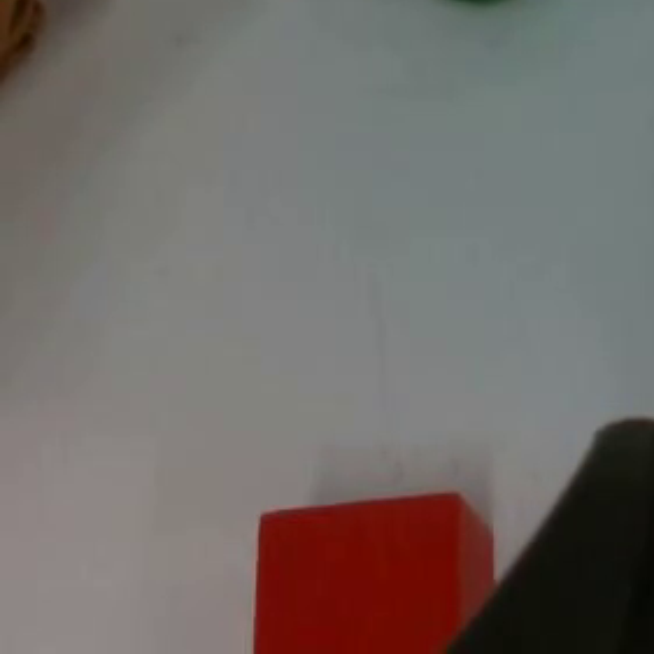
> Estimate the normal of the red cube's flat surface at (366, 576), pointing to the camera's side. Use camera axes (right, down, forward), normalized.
(-0.29, -0.38, -0.88)
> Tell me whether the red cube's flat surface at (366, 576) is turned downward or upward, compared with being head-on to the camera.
up
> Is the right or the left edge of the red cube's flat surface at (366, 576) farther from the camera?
the left edge
